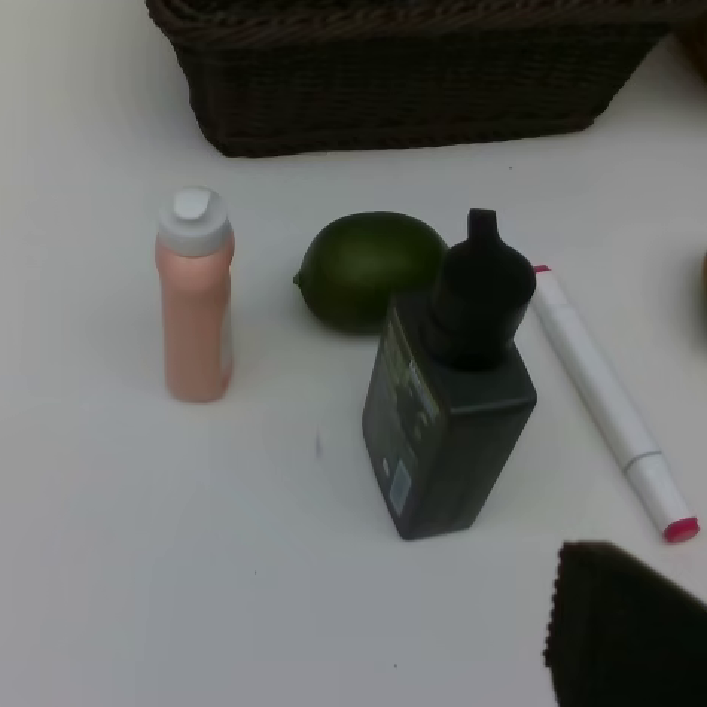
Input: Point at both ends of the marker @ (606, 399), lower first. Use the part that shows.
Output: (687, 539) and (530, 270)
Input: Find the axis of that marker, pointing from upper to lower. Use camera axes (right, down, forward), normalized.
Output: (0.30, 0.78, -0.55)
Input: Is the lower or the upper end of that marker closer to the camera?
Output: lower
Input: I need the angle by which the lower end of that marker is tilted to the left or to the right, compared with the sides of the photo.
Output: right by 30°
